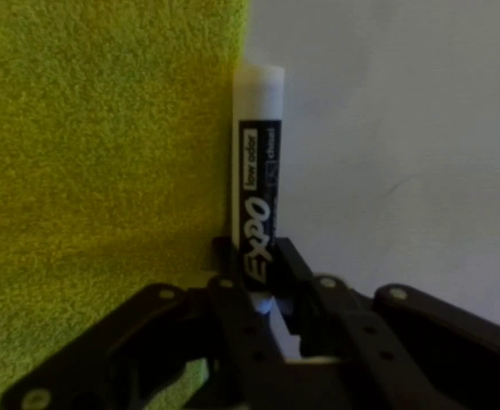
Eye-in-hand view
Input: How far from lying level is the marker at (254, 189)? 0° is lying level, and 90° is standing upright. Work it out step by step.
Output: Ends: upper (256, 63); lower (253, 312)
Axis, lower to upper (right, down, forward): [0.01, -0.97, -0.23]
Up: [0.24, 0.20, -0.95]
Result: 2°
